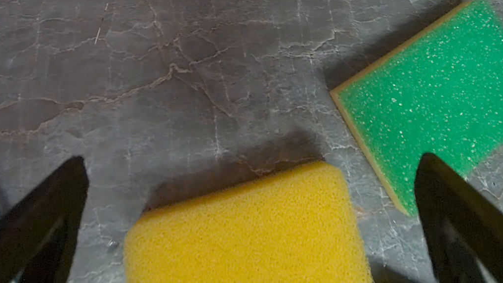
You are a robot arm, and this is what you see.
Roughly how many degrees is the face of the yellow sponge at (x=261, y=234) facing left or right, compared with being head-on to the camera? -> right by 6°
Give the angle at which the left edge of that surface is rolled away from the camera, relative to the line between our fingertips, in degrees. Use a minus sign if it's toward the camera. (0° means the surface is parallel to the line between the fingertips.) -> -4
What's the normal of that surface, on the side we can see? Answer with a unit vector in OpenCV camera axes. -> x=0.08, y=0.04, z=-1.00
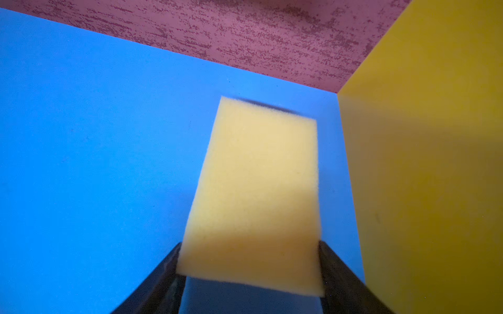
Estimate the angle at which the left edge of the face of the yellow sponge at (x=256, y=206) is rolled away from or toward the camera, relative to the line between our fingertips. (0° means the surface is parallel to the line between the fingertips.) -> toward by 9°
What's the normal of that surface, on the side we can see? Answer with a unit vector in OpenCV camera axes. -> x=0.18, y=-0.45, z=-0.87
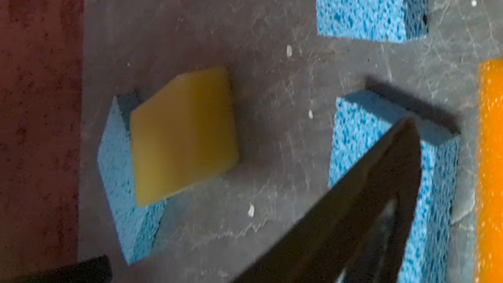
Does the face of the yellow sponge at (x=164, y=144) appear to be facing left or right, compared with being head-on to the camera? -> left
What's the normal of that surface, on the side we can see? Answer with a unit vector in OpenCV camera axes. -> x=-0.89, y=0.23, z=-0.39
